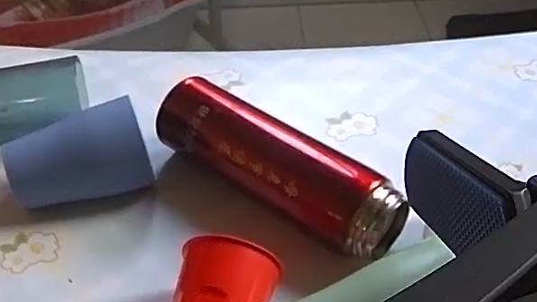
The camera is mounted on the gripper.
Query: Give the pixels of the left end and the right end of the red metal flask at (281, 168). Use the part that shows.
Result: (165, 96) and (398, 237)
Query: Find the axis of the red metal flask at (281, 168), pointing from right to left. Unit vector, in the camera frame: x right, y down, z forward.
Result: [-0.76, -0.46, 0.47]
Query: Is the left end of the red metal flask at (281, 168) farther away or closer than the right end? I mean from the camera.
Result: Farther away.
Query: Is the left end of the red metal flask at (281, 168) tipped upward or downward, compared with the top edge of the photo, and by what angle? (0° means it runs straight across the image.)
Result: 31° upward.
